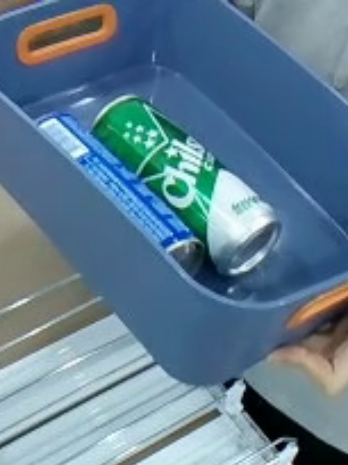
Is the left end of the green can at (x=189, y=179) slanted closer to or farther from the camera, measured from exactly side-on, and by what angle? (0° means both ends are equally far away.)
Farther from the camera by 25°
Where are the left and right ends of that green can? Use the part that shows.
(x=107, y=106) and (x=269, y=254)
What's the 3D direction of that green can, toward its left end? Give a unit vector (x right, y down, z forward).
(-0.65, -0.65, 0.39)
